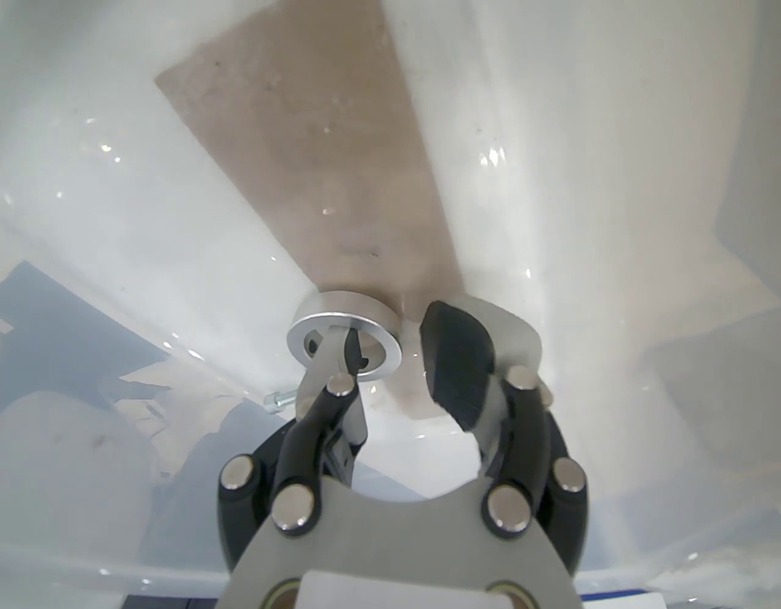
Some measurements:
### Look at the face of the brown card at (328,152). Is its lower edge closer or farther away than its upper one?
farther away

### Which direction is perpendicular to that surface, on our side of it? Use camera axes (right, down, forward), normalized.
[0.01, 0.71, -0.70]

